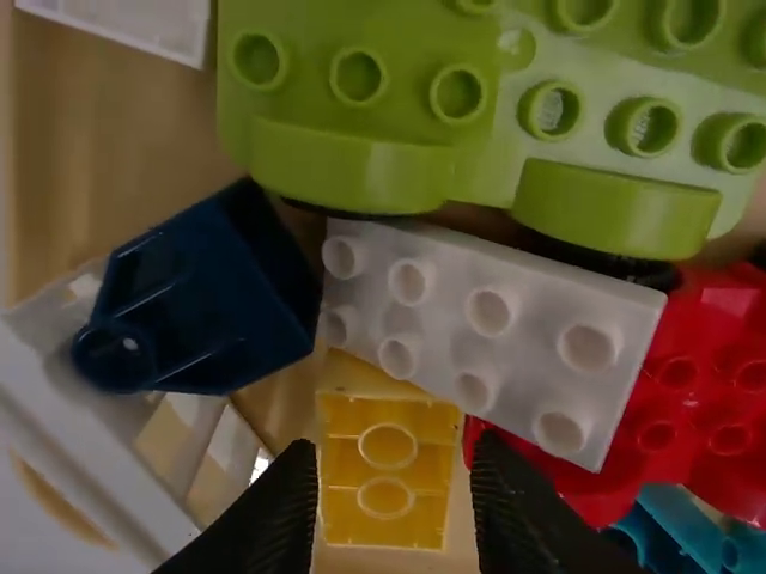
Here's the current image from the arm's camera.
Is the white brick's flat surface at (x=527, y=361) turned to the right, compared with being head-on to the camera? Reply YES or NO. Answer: NO
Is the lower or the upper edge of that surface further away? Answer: Lower
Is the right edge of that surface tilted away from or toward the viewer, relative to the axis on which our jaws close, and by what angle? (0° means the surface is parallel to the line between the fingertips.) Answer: Toward by 27°
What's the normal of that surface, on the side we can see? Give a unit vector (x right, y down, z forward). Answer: (-0.47, 0.22, -0.85)
